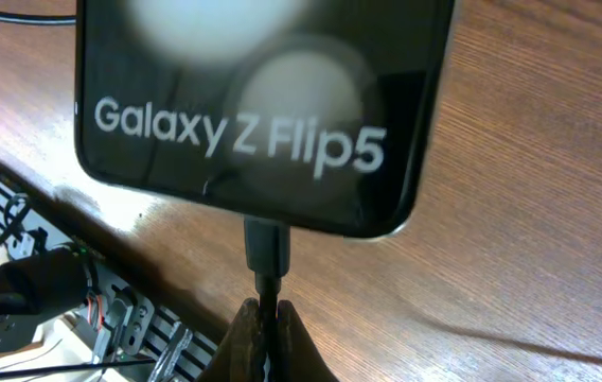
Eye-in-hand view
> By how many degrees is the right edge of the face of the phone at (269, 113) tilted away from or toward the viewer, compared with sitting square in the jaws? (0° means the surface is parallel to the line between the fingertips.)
Toward the viewer by 18 deg
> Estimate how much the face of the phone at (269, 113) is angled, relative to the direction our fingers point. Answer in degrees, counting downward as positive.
-17
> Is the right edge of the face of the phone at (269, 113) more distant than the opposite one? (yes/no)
No
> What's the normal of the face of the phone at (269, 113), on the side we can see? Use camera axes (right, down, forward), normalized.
[-0.24, 0.13, -0.96]
